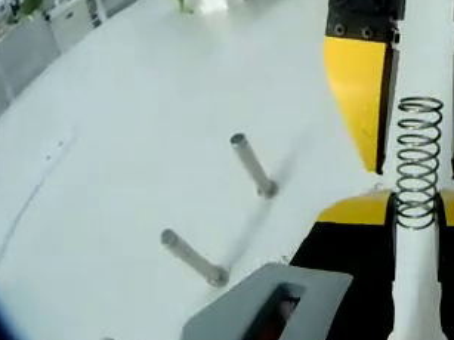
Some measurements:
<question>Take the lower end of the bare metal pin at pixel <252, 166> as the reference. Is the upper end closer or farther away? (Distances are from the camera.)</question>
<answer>Closer.</answer>
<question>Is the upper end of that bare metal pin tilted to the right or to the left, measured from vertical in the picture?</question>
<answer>Left.</answer>
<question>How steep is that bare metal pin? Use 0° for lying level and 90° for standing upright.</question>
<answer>90 degrees.</answer>
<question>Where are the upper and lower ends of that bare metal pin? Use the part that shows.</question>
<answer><234, 134> and <272, 196></answer>
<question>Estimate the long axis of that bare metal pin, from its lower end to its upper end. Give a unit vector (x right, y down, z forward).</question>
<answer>x=-0.42, y=-0.62, z=-0.66</answer>
